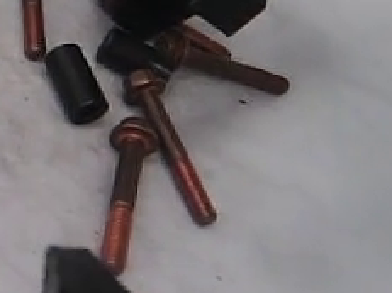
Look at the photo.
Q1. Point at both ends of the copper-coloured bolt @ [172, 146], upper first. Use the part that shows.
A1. [136, 71] and [209, 224]

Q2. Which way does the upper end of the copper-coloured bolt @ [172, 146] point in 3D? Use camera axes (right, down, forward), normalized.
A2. (-0.38, -0.83, 0.41)

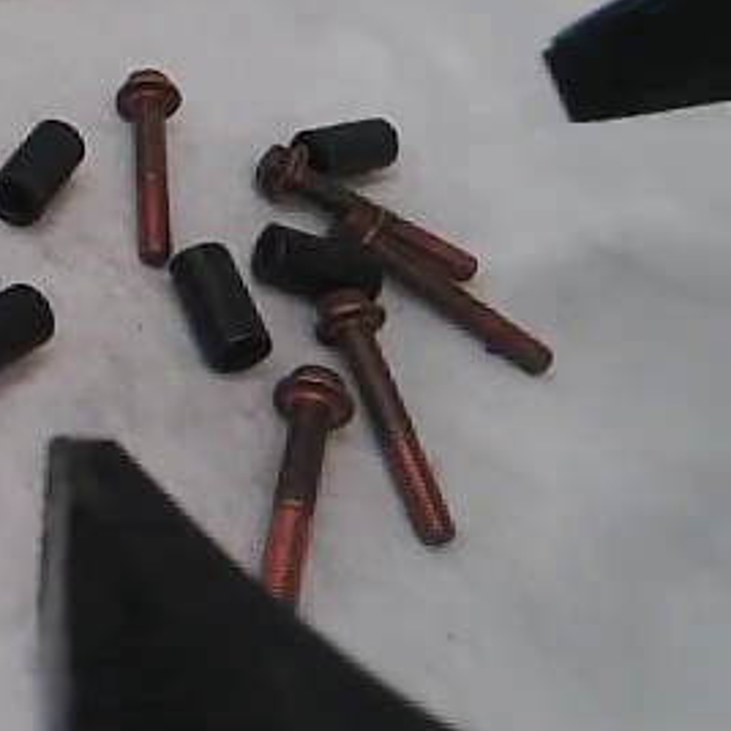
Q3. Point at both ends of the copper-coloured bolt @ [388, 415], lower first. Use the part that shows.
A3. [441, 544] and [338, 292]

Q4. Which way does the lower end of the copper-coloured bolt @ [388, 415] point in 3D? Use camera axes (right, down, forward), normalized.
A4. (0.29, 0.82, -0.50)

